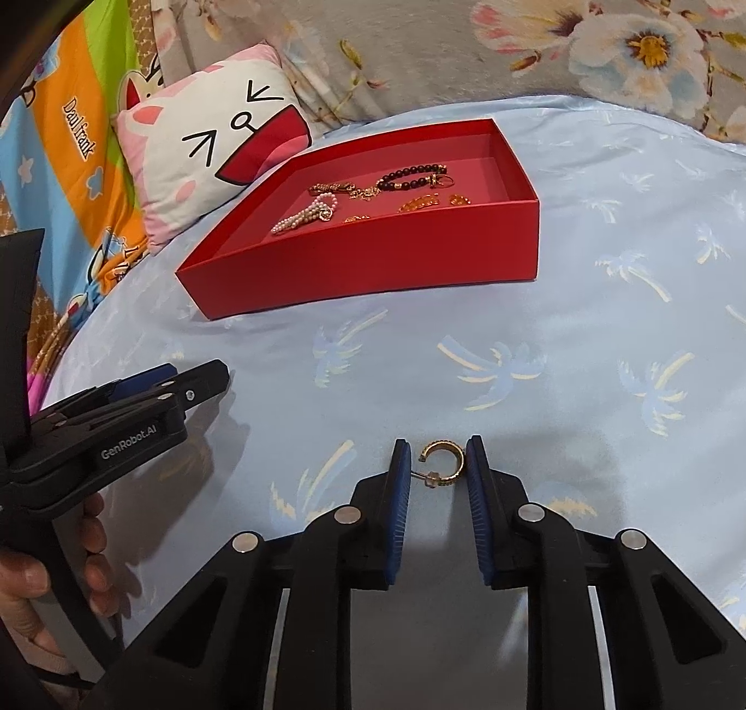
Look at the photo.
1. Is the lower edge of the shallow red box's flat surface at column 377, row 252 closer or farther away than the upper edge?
Farther away
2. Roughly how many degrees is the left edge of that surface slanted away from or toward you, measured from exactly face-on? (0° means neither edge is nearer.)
11° away
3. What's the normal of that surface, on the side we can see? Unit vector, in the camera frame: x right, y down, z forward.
[-0.15, 0.78, -0.61]
